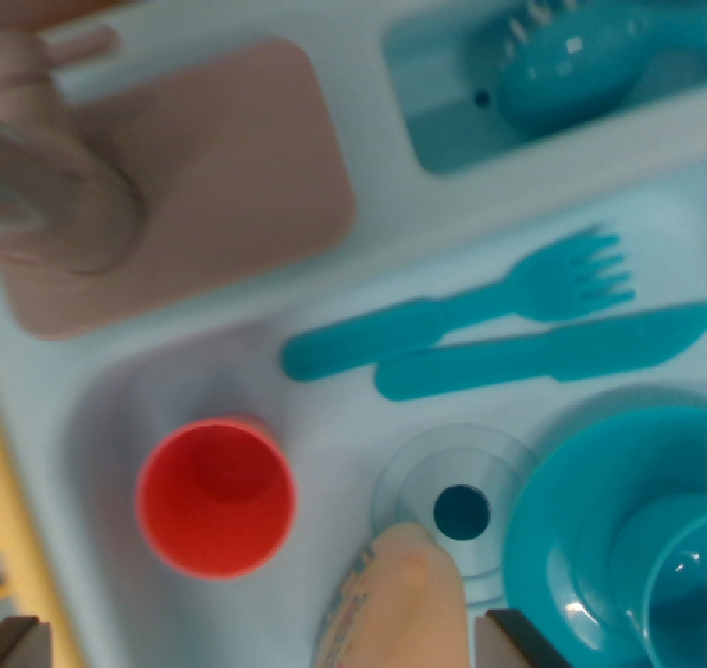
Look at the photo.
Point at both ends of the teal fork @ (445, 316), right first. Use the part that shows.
(626, 262) and (282, 366)
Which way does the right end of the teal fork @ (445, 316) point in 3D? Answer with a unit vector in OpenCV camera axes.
[0.96, -0.29, 0.06]
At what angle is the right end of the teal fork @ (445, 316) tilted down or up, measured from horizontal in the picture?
17 degrees up
